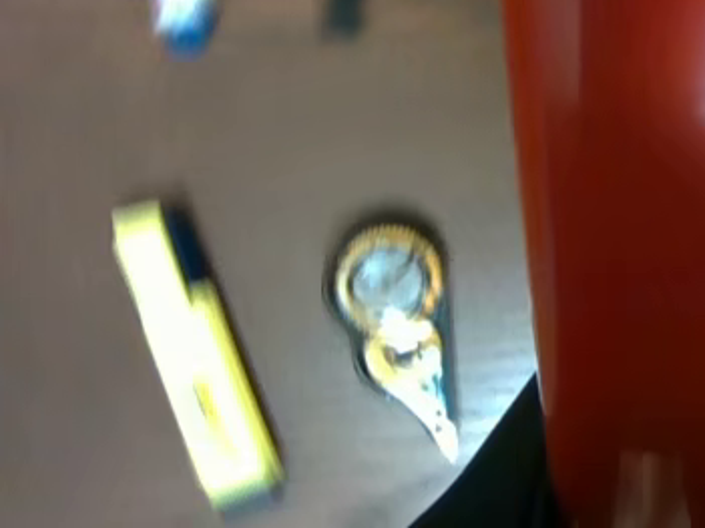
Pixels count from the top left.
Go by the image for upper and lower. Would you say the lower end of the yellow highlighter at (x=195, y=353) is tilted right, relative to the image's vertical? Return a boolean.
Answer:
True
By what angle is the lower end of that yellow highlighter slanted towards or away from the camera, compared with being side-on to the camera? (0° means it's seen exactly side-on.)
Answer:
7 degrees away from the camera.
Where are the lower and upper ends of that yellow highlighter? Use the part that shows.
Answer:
(x=252, y=505) and (x=140, y=202)
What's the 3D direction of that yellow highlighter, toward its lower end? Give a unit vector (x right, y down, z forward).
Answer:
x=0.33, y=0.94, z=0.07
